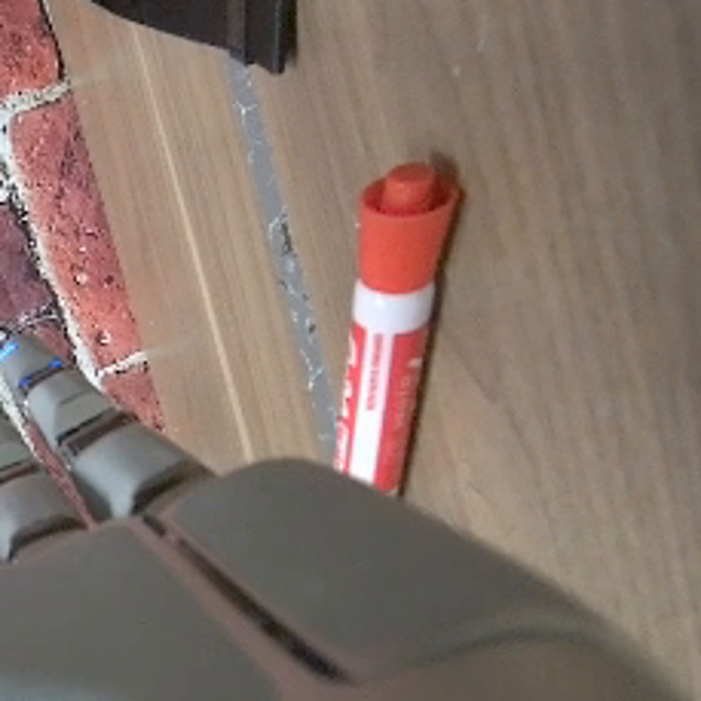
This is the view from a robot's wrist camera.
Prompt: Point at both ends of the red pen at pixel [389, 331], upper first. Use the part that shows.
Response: [414, 164] and [366, 488]

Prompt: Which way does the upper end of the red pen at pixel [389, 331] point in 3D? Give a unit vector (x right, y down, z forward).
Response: [0.06, -0.75, -0.66]

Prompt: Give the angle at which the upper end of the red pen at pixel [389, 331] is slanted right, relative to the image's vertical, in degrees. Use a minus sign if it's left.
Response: 8

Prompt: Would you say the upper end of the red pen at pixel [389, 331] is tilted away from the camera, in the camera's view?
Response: Nope

